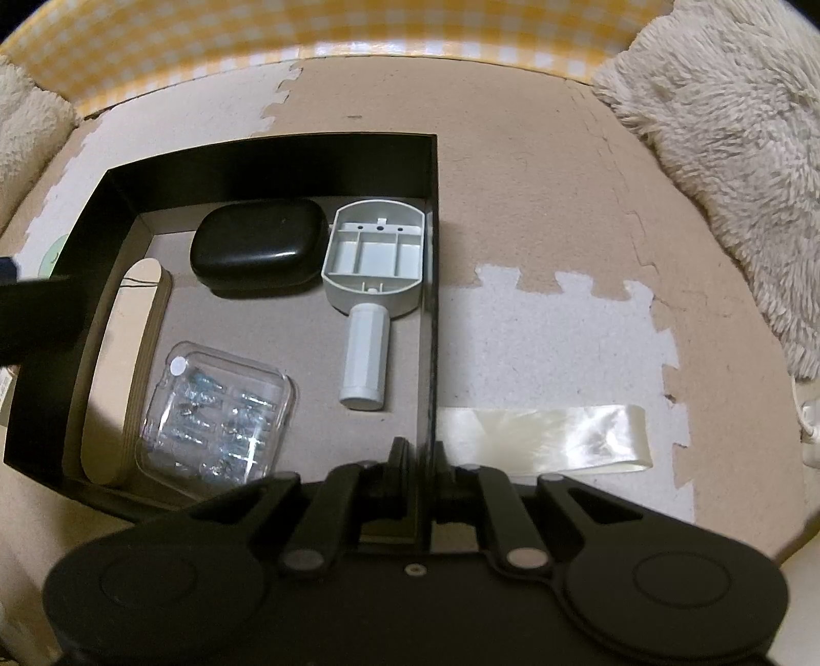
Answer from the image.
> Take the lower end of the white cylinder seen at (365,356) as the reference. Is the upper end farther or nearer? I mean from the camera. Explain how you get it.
Ends: upper (374,303); lower (358,410)
Axis, lower to upper (right, down, forward): [0.10, -0.90, 0.42]
Result: Farther.
